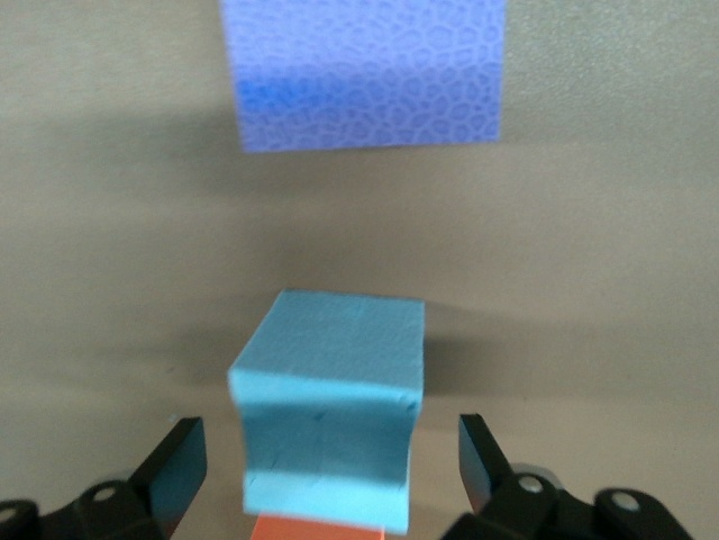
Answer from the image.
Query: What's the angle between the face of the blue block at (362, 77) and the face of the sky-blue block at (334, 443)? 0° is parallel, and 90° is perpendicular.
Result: 5°
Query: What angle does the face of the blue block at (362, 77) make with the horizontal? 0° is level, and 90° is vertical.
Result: 2°
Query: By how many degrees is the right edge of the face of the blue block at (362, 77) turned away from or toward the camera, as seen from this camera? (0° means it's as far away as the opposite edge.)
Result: 7° toward
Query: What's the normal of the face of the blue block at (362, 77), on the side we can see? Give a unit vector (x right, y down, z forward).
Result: x=-0.13, y=0.41, z=-0.90
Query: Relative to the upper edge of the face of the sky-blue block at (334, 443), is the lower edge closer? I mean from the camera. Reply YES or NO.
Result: NO
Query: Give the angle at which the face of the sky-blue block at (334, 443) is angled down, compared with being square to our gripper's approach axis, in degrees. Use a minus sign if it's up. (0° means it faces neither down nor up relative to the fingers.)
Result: 13
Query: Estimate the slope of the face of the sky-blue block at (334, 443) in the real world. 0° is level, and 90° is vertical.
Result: 4°
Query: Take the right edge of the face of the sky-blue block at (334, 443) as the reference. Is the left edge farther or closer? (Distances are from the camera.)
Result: farther
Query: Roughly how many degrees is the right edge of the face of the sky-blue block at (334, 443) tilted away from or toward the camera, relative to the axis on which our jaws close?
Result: 9° toward
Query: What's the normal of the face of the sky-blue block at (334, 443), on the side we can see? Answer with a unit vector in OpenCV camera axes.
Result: x=-0.15, y=0.33, z=-0.93
